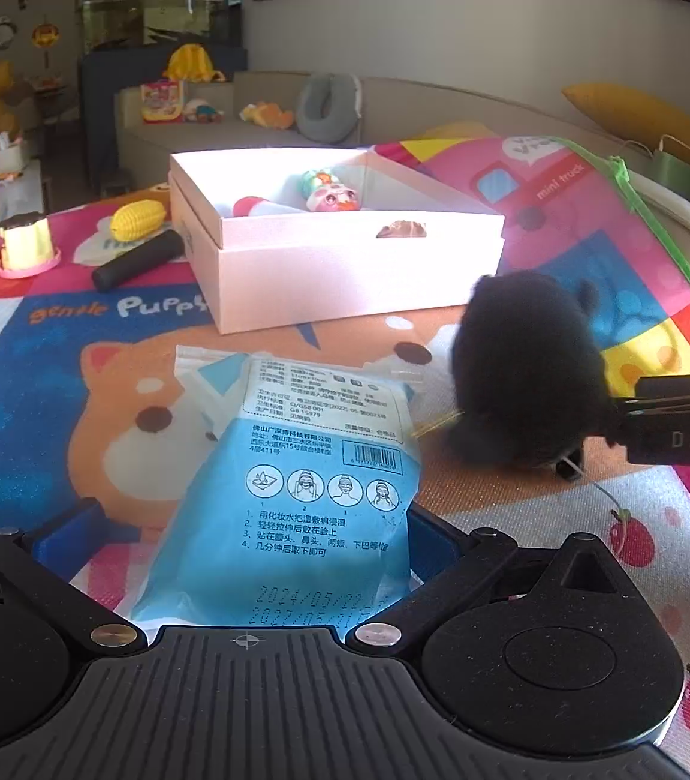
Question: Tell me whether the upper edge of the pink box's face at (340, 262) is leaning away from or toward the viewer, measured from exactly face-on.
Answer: toward

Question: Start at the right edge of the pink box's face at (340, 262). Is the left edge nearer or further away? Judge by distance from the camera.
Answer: nearer

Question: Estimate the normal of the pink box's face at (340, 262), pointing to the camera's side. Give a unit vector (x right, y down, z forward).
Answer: (0.43, 0.59, -0.68)

